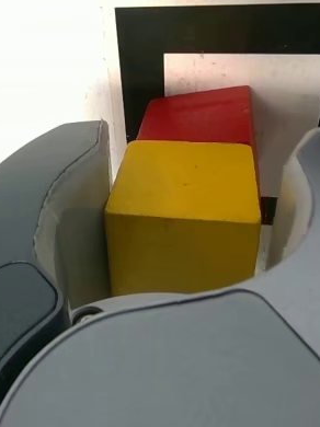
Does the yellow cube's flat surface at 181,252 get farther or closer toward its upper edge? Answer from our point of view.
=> Closer
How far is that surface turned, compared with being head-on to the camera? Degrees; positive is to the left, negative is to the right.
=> 7
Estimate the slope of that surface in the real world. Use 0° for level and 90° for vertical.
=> 10 deg
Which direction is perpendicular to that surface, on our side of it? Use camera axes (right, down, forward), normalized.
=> x=-0.13, y=0.56, z=-0.82
